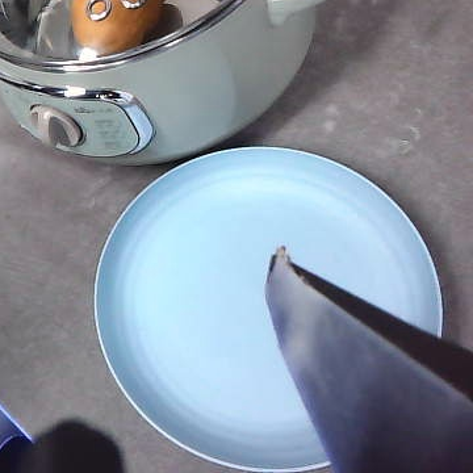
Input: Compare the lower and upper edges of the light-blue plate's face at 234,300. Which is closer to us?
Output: lower
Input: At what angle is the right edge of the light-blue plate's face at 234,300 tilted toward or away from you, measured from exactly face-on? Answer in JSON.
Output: {"direction": "toward", "degrees": 7}
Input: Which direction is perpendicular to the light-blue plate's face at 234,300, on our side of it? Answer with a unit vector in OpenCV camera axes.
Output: x=-0.11, y=-0.37, z=-0.92
